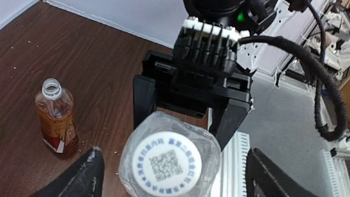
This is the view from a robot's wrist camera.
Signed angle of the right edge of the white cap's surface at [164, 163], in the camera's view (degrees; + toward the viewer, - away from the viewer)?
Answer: 5
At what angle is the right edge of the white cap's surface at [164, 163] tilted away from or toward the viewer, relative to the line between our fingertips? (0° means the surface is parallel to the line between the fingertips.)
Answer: toward by 2°
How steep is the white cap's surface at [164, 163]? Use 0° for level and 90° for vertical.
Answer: 34°
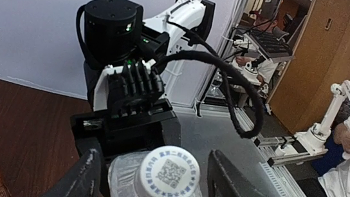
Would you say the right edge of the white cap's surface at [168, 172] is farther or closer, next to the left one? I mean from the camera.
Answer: farther
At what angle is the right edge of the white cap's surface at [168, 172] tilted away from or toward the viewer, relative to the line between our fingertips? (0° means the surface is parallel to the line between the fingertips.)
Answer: away by 10°
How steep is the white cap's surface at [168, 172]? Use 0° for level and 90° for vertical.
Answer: 30°
